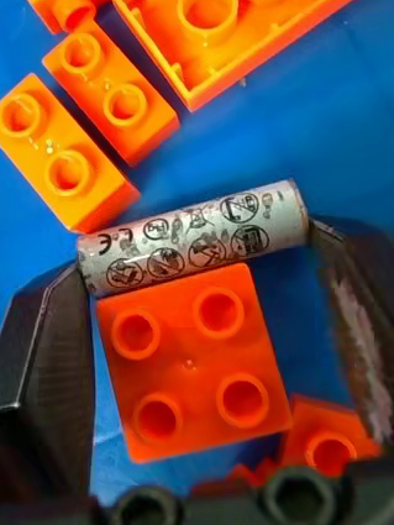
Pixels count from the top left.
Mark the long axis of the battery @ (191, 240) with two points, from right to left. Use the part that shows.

(305, 207) and (81, 272)

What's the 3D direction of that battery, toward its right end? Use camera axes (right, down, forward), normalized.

[0.96, -0.28, 0.00]

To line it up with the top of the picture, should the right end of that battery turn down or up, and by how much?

turn it down by 16°

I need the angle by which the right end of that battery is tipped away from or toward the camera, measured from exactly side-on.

0°

